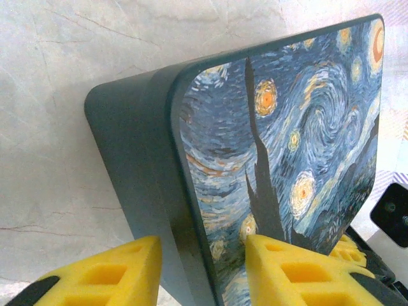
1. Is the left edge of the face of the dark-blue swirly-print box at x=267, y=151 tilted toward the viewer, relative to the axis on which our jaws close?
yep
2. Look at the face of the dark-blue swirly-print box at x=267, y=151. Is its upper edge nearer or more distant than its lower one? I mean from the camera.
nearer
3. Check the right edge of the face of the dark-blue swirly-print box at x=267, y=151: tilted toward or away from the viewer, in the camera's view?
away
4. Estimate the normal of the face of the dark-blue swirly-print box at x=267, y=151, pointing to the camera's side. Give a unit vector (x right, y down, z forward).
[0.66, 0.15, -0.73]
